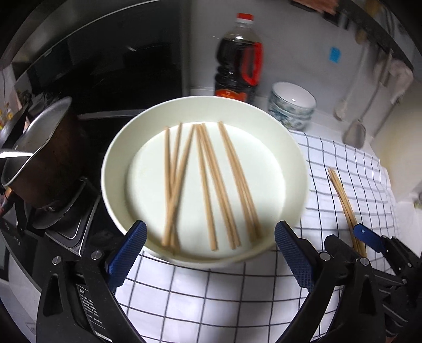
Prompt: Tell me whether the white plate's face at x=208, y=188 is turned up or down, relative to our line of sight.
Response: Up.

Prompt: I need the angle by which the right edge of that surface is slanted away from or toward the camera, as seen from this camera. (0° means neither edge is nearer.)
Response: 3° away.

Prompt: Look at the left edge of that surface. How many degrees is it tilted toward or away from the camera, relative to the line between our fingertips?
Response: 3° toward.

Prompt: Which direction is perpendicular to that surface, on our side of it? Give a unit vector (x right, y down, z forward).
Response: [0.06, -0.58, -0.81]

